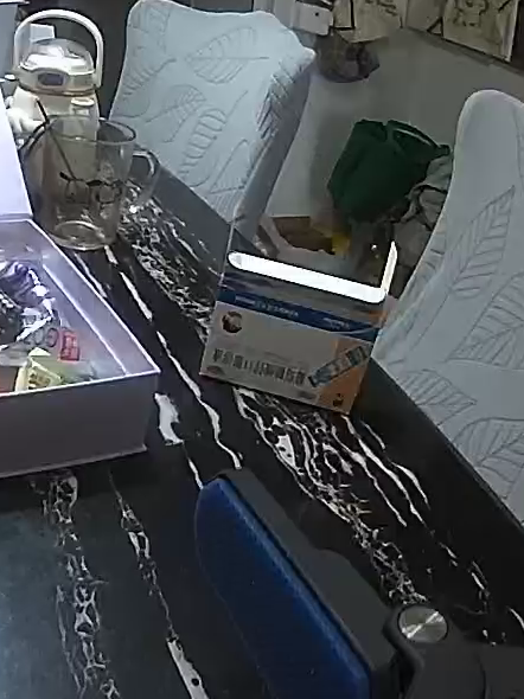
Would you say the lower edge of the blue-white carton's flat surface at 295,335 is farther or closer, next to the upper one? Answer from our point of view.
farther

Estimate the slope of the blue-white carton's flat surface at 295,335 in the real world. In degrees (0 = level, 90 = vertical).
87 degrees

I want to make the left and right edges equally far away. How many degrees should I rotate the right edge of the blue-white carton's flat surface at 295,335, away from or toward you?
turn it away from me by 2 degrees

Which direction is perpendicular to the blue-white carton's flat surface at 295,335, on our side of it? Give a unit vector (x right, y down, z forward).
[-0.08, 0.45, -0.89]

